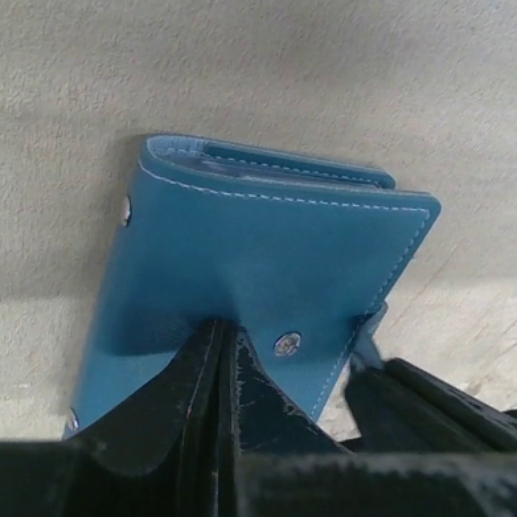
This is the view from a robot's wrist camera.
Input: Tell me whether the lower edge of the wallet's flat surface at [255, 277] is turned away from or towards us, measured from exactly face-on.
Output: away from us
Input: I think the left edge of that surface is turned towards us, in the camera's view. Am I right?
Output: yes
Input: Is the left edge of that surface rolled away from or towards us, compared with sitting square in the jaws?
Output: towards us
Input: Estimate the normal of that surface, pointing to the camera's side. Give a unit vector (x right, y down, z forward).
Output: [0.24, 0.64, -0.73]
